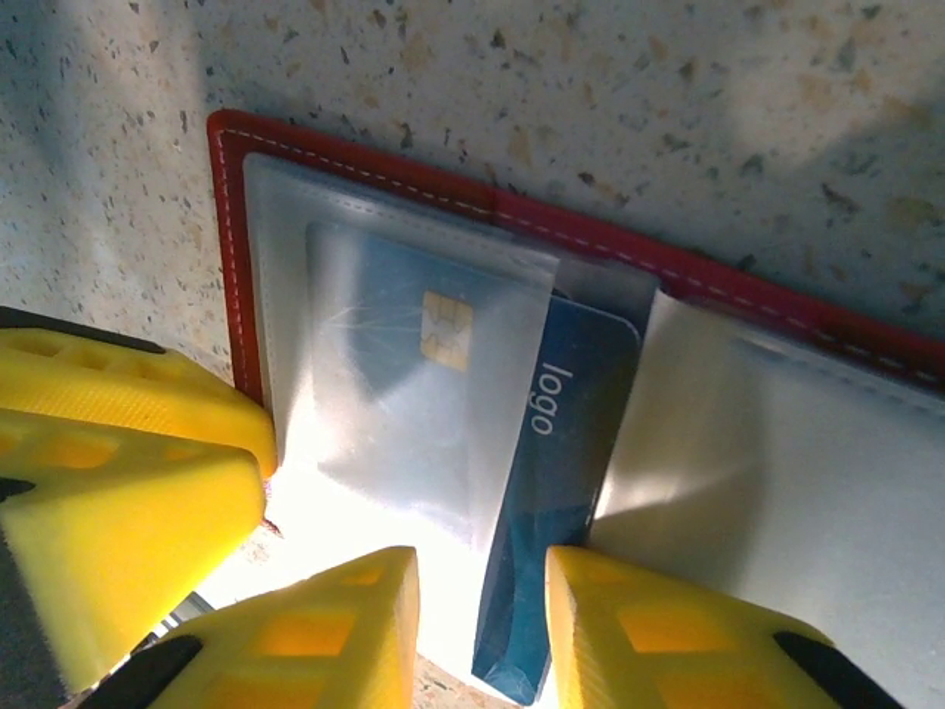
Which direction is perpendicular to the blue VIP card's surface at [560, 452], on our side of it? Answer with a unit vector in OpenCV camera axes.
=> [-0.52, 0.38, -0.77]
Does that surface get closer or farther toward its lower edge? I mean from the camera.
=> farther
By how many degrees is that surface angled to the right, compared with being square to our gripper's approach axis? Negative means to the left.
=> -31
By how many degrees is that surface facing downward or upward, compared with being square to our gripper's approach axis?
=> 0 deg
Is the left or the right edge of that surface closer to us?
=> the right edge
